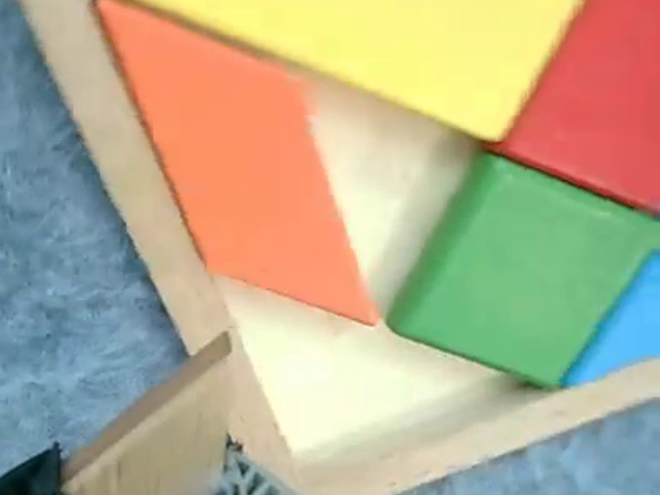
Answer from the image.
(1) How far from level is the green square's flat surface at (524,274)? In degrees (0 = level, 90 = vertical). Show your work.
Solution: Normal (right, down, forward): (0.25, 0.31, -0.92)
Up: (0.23, 0.30, -0.93)
Result: 1°.
